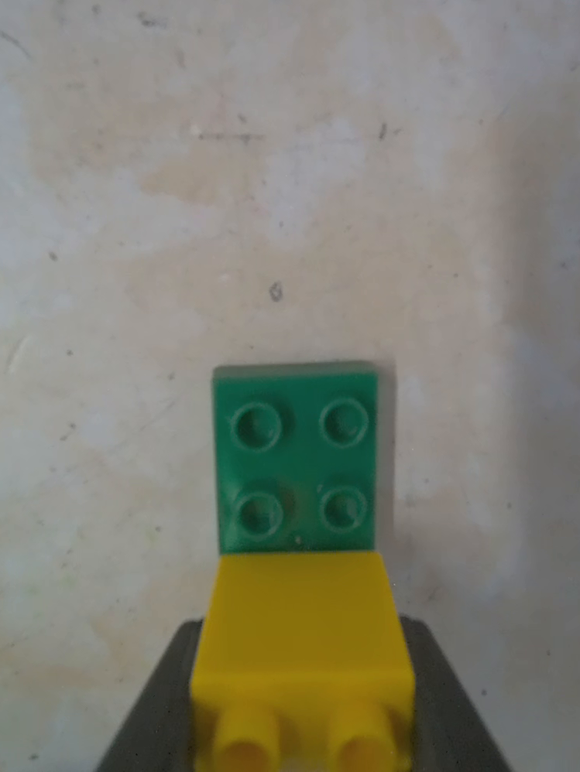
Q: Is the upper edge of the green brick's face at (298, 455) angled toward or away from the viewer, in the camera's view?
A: toward
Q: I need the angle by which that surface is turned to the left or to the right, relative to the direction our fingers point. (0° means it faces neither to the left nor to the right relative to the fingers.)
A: right by 3 deg
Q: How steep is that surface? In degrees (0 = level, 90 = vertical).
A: 6 deg
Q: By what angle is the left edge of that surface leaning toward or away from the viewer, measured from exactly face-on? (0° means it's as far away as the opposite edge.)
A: toward by 2 deg
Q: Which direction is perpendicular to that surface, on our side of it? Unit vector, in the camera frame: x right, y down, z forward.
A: x=0.02, y=0.23, z=-0.97
